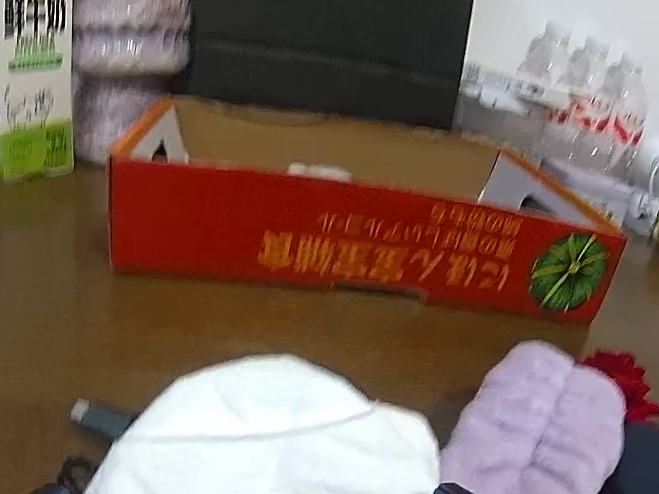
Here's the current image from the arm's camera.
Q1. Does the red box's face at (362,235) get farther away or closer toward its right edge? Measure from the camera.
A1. Farther away.

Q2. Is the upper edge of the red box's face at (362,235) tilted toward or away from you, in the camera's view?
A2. Toward me.

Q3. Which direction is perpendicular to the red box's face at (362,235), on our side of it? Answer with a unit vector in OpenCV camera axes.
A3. x=0.10, y=0.43, z=-0.90

